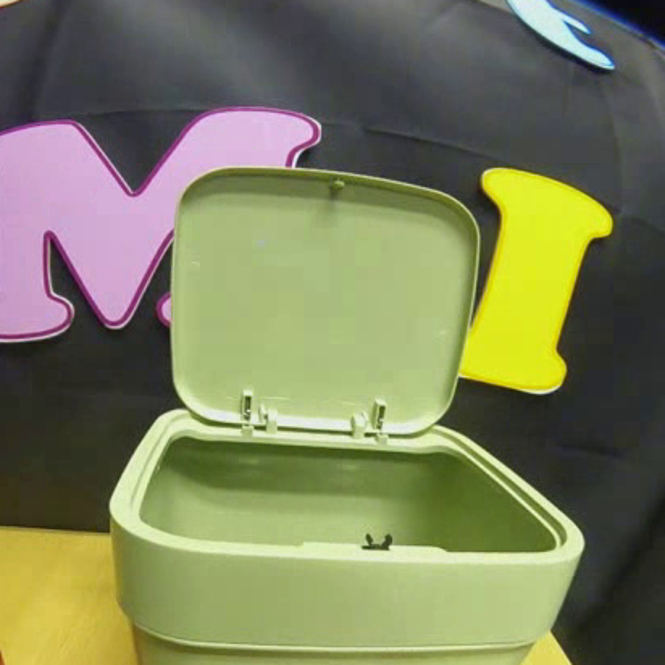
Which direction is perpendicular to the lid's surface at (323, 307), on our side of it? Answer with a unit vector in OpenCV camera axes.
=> [0.17, 0.12, -0.98]
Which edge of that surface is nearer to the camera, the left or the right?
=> left
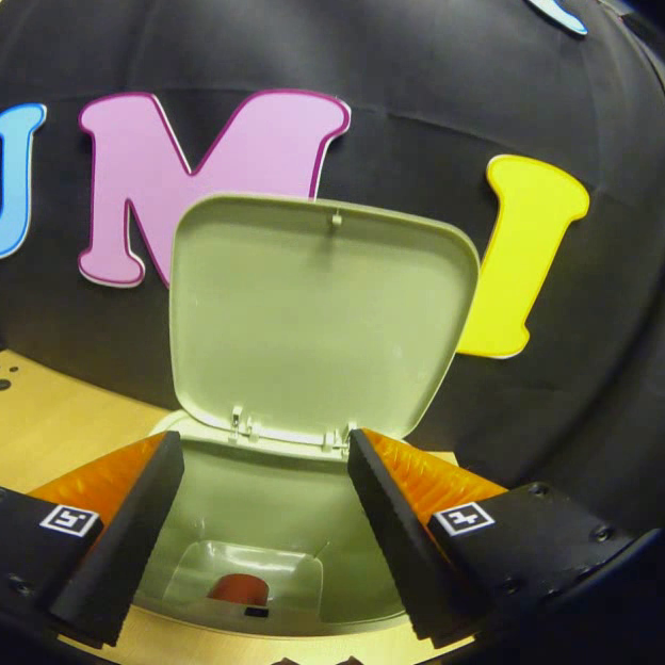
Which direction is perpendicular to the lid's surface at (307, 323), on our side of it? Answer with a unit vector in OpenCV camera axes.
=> [0.02, 0.43, -0.90]
